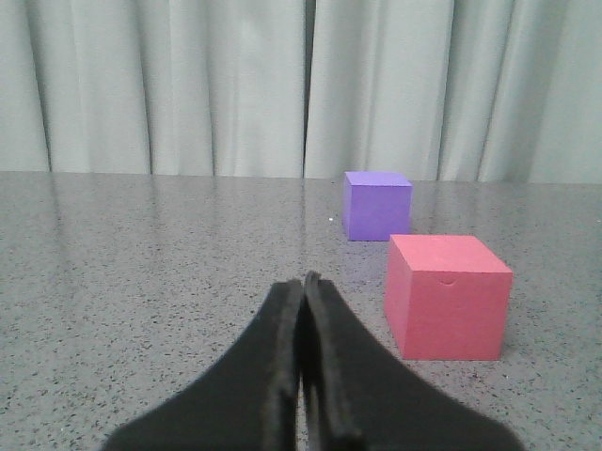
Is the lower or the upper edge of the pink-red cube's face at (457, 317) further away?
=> Lower.
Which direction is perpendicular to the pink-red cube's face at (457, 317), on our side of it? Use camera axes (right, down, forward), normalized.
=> (-0.01, 0.35, -0.94)
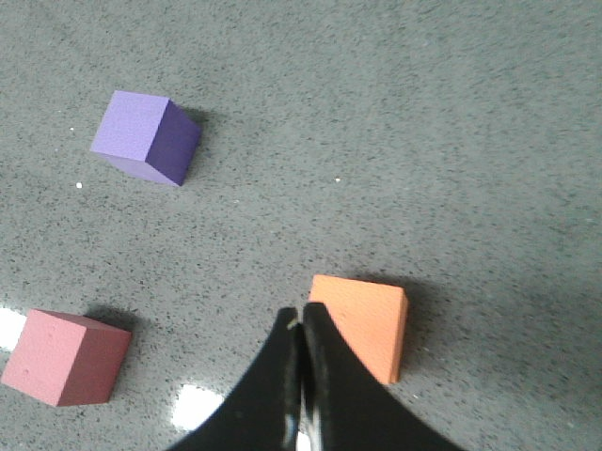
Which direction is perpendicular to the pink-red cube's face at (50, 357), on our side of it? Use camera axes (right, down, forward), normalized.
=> (-0.32, -0.28, -0.90)
